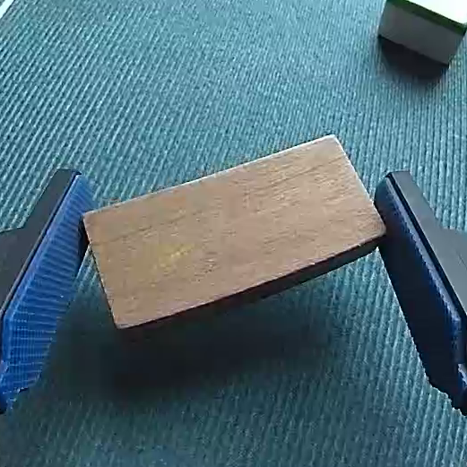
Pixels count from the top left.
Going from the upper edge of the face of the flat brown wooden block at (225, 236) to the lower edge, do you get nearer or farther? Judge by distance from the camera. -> nearer
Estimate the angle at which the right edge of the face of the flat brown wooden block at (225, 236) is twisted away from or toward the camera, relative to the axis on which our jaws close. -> toward by 1 deg
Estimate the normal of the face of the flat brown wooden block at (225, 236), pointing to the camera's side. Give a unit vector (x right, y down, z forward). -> (0.00, -0.42, -0.91)
